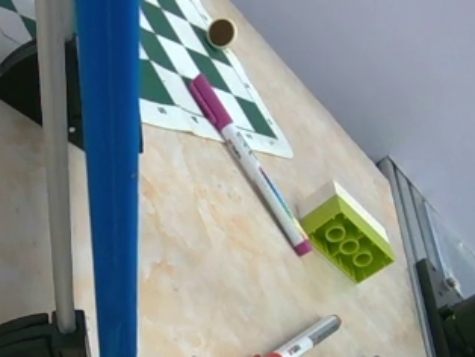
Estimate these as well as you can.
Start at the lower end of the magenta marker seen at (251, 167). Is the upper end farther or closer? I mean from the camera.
Farther
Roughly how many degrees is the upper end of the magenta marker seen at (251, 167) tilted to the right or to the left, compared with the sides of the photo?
33° left
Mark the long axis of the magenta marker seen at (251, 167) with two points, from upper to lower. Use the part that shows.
(194, 79) and (307, 252)
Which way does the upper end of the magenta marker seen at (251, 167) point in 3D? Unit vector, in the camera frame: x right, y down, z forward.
x=-0.54, y=-0.81, z=0.24
